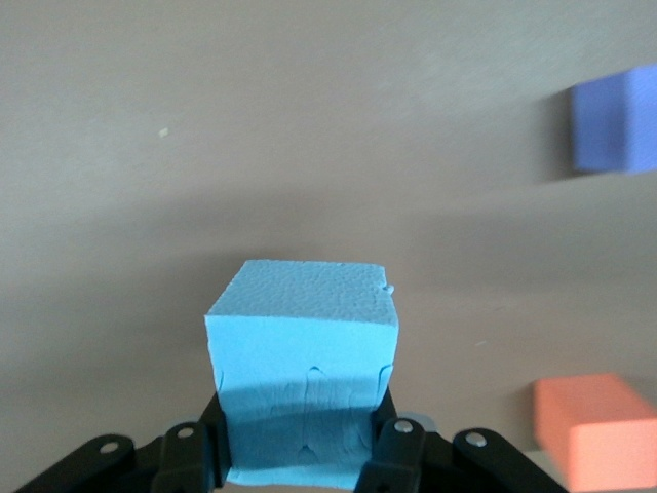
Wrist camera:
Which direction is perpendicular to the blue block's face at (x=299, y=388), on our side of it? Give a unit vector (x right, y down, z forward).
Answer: (-0.05, 0.24, -0.97)
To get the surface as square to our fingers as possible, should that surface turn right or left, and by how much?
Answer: Turn it 3° right.
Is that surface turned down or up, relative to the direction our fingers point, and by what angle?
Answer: 7° down.
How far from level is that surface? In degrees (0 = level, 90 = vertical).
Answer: 1°.
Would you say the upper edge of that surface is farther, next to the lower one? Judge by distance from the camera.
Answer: Nope.
